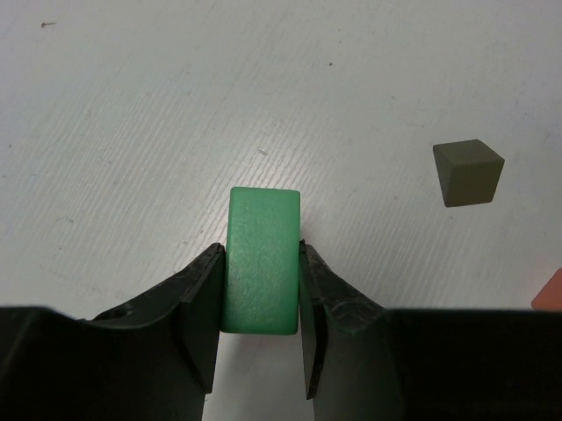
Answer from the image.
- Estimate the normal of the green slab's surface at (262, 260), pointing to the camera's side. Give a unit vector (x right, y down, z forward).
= x=0.08, y=-0.31, z=-0.95
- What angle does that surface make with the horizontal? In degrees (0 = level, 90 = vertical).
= 10 deg.
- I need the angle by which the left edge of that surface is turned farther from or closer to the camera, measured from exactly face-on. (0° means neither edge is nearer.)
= 2 deg closer to the camera.
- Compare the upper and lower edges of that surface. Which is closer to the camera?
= The lower edge.
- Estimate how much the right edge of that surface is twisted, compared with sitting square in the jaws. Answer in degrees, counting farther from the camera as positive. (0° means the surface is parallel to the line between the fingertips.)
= 4
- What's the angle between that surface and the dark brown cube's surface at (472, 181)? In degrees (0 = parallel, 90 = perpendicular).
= 52 deg.
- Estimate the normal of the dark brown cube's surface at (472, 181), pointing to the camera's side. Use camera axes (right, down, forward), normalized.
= x=0.05, y=0.56, z=-0.83
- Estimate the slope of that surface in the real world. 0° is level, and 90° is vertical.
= 45 deg.
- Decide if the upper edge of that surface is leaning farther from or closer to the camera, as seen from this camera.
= Closer to the camera.
